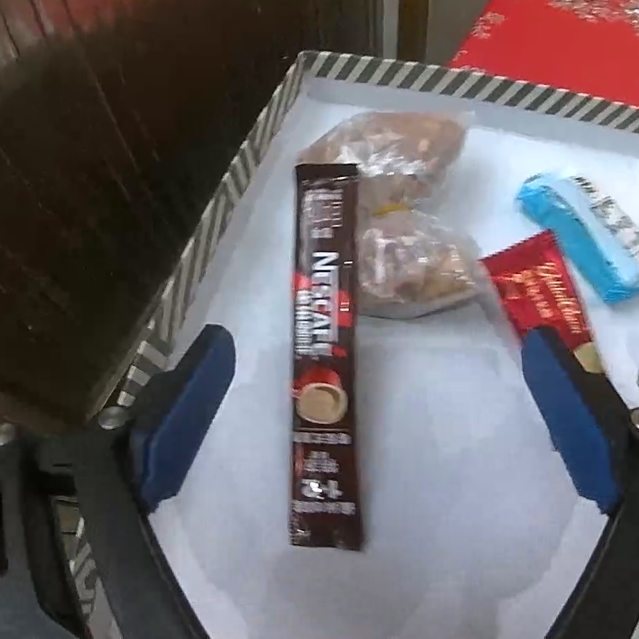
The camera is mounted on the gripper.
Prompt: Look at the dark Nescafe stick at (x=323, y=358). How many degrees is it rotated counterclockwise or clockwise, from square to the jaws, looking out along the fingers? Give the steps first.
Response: Ends: upper (x=327, y=161); lower (x=327, y=552)
Axis, lower to upper (right, down, forward): [0.02, -0.99, 0.16]
Fingers: [0.11, -0.49, 0.86]
Result: counterclockwise by 2 deg

